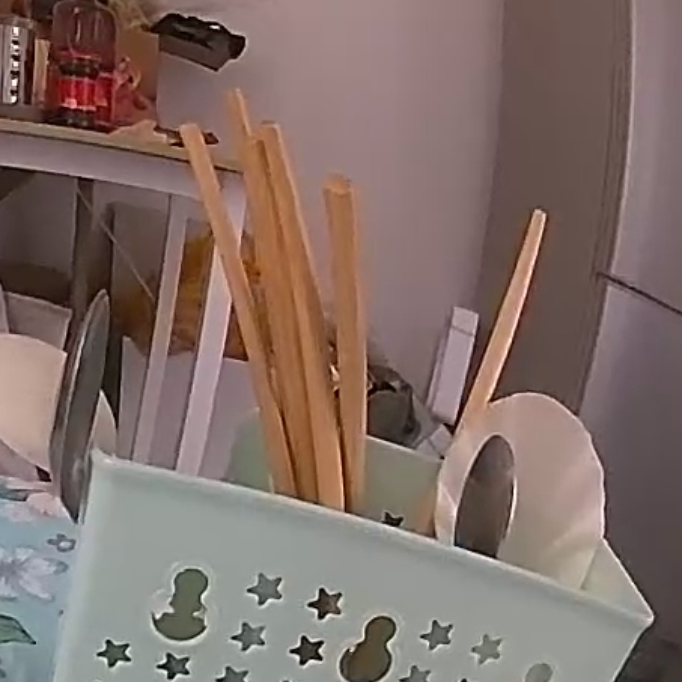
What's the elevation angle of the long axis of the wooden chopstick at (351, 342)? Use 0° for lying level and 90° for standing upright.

59 deg

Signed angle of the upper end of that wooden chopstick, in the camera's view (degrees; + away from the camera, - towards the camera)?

-39

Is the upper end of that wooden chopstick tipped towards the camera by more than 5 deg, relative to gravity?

yes

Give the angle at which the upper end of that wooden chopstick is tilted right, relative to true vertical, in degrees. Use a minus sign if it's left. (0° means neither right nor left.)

-14

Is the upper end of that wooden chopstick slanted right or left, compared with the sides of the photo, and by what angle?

left by 3 deg

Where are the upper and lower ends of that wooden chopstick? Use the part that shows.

(336, 175) and (353, 509)

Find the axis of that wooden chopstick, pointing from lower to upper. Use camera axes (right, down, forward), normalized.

x=0.00, y=-0.79, z=-0.61

